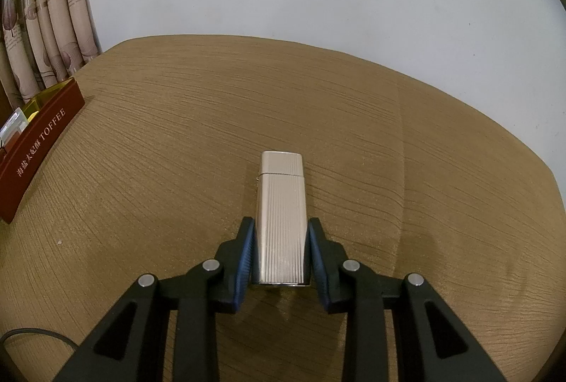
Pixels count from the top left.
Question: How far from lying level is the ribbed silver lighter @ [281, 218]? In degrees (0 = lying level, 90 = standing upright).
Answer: 2°

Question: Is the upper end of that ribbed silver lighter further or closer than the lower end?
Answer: further

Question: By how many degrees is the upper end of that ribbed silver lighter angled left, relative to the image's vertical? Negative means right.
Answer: 0

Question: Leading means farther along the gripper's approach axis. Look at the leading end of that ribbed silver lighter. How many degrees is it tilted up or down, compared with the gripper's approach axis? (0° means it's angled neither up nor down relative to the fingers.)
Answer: 37° up

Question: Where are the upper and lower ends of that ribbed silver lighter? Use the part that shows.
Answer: [282, 150] and [281, 286]

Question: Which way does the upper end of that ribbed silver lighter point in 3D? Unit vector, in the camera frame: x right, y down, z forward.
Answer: [0.00, -0.86, 0.52]

